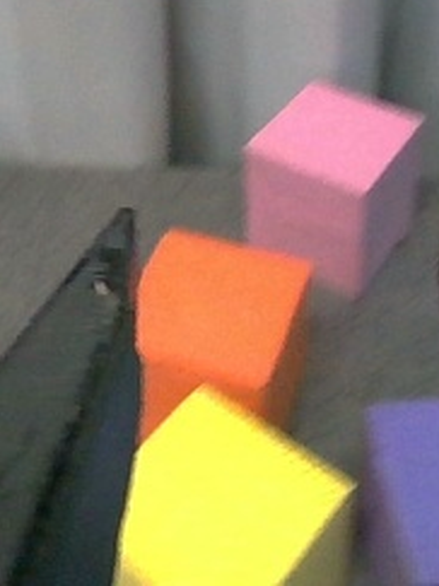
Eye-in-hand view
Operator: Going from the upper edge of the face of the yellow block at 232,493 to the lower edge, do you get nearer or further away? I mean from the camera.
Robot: Nearer
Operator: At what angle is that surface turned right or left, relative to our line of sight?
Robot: 0 degrees
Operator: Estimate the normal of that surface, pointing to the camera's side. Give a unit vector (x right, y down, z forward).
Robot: (-0.01, -0.69, -0.72)
